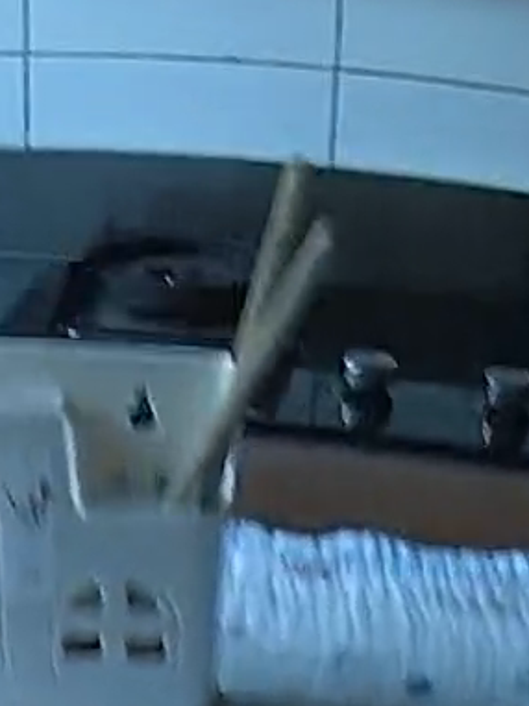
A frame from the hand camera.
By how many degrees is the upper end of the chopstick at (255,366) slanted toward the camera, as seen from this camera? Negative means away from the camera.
43
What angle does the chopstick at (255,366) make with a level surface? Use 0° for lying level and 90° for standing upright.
58 deg
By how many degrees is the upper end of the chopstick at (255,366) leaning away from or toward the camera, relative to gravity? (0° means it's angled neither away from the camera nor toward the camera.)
toward the camera by 27 deg
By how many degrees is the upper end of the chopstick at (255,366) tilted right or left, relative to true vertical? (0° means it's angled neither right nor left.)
right by 19 deg
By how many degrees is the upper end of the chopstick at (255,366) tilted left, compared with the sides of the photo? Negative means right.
-27
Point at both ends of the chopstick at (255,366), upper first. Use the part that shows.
(328,223) and (180,511)
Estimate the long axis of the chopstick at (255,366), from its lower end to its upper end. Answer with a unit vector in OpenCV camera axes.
(0.35, -0.67, -0.65)
